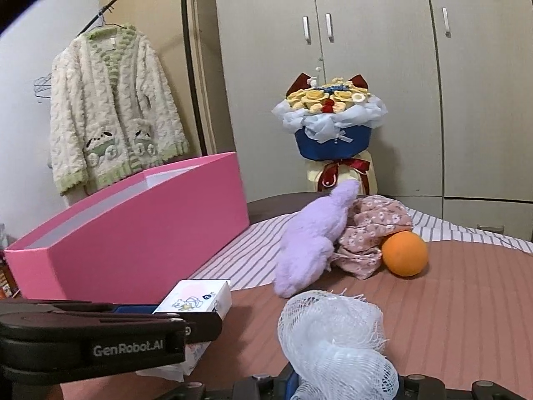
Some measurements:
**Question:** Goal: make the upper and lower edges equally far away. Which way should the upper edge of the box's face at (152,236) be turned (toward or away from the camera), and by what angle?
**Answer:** turn it 1° toward the camera

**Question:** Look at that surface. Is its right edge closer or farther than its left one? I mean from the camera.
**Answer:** farther

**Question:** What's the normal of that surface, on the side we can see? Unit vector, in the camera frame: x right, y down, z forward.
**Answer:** x=0.87, y=-0.03, z=-0.49

